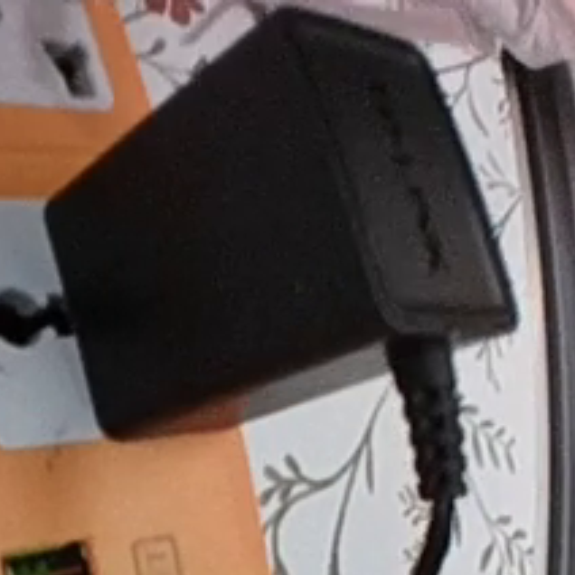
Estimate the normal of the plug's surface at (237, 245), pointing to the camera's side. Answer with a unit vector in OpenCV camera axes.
(-0.67, -0.01, -0.74)
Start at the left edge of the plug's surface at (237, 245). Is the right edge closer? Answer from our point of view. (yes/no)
yes
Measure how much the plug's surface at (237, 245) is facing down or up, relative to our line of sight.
2 deg up
